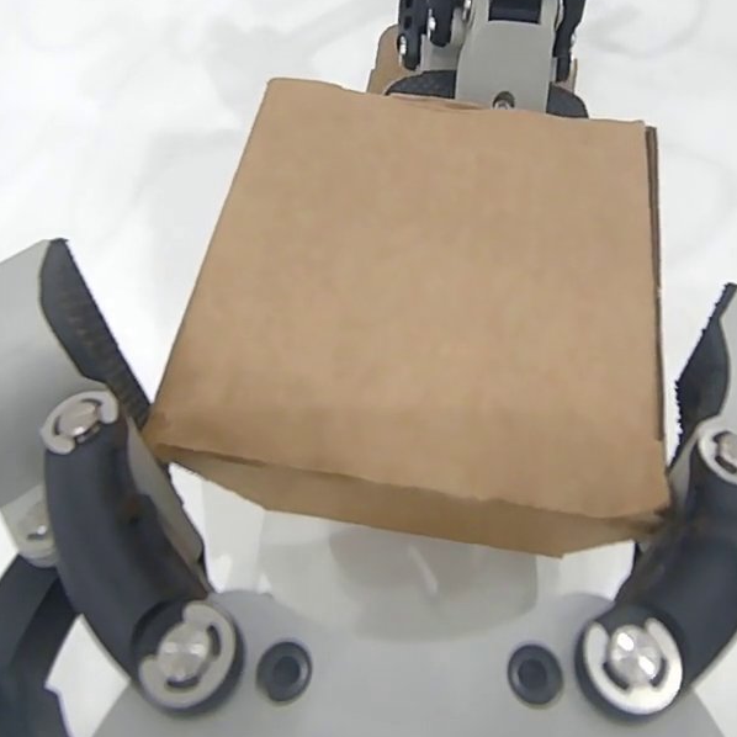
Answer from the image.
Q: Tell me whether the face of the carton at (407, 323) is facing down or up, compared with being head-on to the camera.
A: up
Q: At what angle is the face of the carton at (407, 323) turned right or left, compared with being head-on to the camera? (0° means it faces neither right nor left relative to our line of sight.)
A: left by 1 degree
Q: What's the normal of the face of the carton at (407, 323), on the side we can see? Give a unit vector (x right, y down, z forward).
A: (-0.08, -0.33, -0.94)
